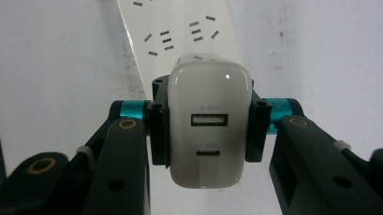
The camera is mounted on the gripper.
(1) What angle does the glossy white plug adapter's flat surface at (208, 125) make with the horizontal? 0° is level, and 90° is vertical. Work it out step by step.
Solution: Normal (right, down, forward): [0.02, 0.28, -0.96]
Up: [0.02, 0.13, -0.99]
Result: 9°
